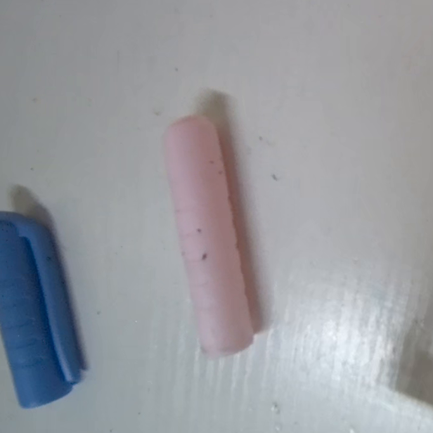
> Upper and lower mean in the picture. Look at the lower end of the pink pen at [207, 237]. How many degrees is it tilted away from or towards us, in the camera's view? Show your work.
Ends: lower [229, 354]; upper [185, 116]
Axis, upper to lower (right, down, forward): x=0.16, y=0.98, z=0.06
Result: away by 6 degrees
